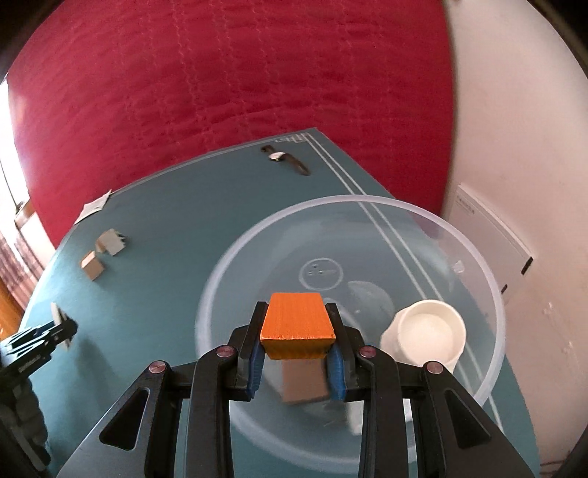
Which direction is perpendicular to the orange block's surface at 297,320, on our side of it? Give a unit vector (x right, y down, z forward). x=0.00, y=-0.98, z=-0.22
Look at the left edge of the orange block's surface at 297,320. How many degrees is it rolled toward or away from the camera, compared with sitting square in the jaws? away by 1 deg
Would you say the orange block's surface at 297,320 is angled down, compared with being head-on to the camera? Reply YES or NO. NO
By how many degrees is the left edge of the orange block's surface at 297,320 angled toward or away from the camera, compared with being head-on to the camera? 0 deg
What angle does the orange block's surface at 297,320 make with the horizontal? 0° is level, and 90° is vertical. 30 deg
